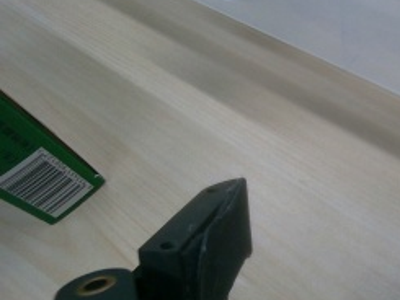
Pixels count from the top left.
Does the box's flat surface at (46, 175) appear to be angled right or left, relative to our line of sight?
Right
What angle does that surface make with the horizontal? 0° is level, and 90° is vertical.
84 degrees
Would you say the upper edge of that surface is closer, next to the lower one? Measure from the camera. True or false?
True
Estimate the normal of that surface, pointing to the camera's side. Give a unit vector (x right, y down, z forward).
[0.65, 0.52, -0.55]
